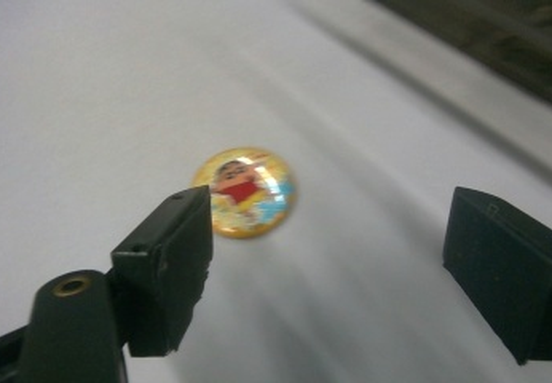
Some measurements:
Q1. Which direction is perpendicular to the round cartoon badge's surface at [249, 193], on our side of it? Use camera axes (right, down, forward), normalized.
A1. (0.00, -0.49, -0.87)

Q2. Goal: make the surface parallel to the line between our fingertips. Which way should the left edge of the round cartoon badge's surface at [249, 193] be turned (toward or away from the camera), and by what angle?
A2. Turn it away from the camera by 2°

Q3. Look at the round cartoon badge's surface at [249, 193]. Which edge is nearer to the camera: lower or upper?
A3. Lower

